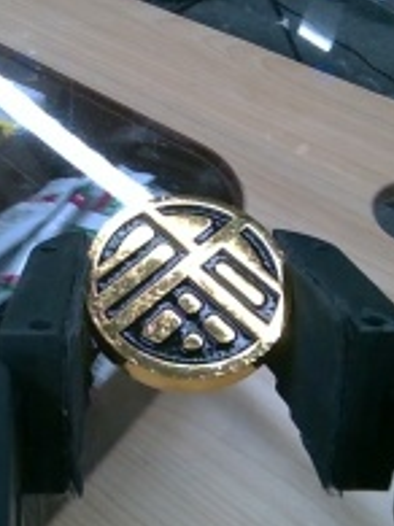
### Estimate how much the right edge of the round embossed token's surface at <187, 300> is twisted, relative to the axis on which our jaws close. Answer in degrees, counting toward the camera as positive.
5

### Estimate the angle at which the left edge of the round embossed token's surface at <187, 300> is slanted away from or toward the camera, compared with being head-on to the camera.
toward the camera by 1°

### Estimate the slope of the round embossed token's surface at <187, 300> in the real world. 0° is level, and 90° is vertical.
9°

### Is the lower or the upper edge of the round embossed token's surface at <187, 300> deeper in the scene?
the upper edge

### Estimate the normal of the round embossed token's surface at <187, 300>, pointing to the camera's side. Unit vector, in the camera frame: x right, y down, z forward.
[0.03, -0.47, -0.88]

